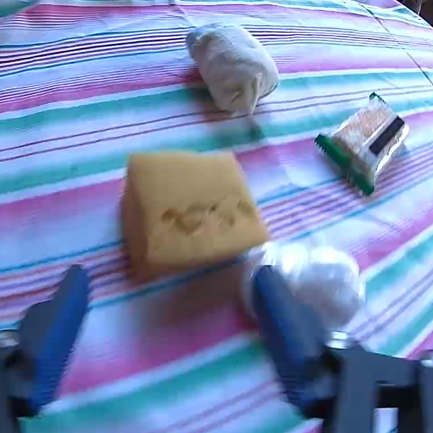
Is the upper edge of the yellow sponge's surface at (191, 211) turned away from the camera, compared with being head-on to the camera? Yes.
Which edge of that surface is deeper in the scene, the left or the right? Right.
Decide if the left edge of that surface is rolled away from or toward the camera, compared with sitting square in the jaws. Toward.
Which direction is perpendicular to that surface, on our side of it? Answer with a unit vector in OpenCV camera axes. [0.44, -0.33, -0.83]
